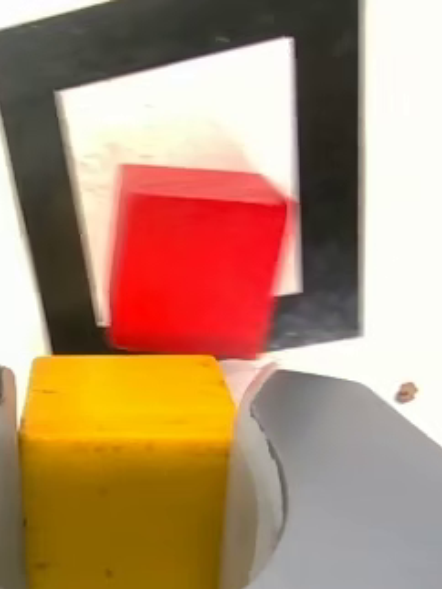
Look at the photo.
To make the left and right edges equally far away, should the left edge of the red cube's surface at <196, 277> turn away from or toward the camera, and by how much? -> turn it away from the camera by 7°
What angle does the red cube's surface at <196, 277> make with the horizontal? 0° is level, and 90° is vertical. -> 1°
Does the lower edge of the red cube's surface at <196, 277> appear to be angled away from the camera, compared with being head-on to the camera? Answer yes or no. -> yes
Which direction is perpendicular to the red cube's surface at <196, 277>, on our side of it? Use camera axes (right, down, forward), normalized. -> [0.15, 0.31, -0.94]
